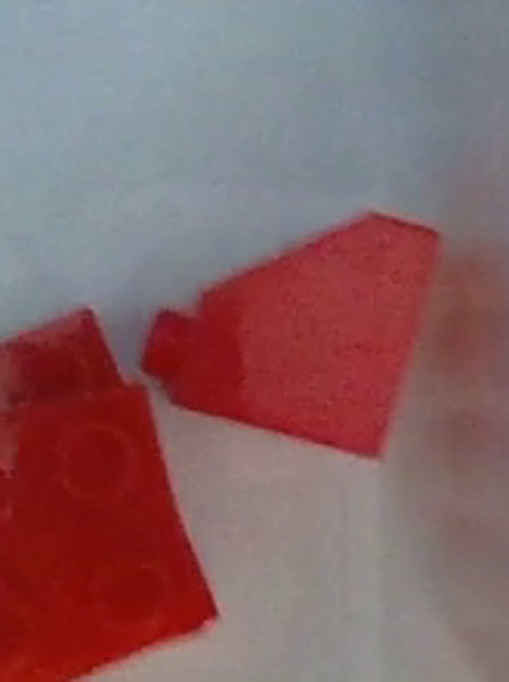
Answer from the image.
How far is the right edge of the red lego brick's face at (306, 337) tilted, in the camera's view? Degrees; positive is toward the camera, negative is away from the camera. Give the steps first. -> Normal (right, down, forward): [0.05, 0.00, -1.00]
Result: -5
